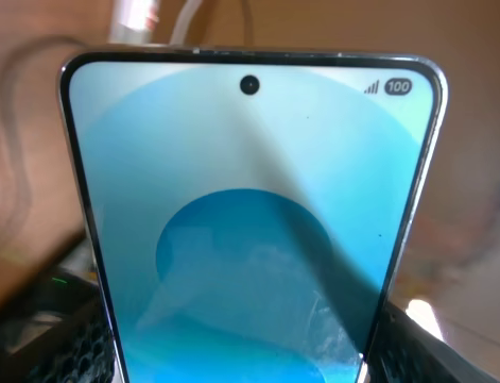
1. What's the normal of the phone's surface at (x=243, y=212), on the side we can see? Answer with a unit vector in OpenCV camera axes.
(0.00, 0.42, -0.91)
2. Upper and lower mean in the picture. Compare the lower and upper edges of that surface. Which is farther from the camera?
lower
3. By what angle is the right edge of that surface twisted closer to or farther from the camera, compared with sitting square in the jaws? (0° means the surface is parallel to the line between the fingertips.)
1 deg closer
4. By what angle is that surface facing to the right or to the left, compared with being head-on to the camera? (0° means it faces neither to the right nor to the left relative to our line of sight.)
1 deg left
